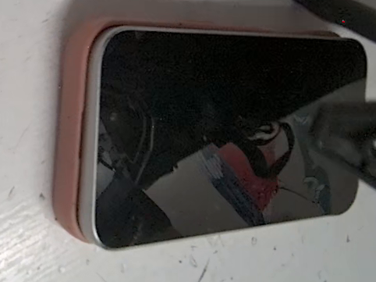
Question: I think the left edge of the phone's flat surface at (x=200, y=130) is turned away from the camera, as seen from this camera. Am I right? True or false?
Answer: false

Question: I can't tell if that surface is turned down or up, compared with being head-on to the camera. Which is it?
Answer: down

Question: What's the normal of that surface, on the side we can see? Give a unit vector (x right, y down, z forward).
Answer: (0.73, 0.17, -0.66)

